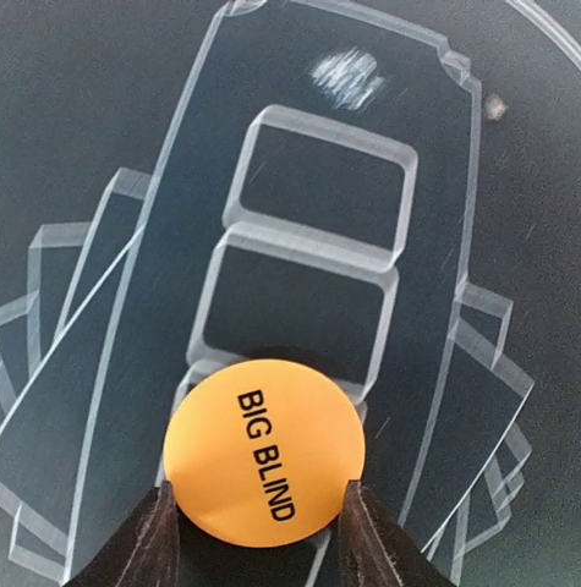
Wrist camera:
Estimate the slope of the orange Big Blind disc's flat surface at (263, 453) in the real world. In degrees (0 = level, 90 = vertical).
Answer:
1 degree.
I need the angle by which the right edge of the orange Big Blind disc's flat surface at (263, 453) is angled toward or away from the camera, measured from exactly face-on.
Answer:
4 degrees away.
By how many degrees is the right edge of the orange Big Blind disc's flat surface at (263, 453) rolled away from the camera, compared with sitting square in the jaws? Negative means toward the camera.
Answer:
4
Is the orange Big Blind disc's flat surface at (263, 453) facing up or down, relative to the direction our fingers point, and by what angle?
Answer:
30 degrees up.
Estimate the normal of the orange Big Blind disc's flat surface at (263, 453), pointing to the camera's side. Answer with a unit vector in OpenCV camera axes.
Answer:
[0.13, -0.09, -0.99]
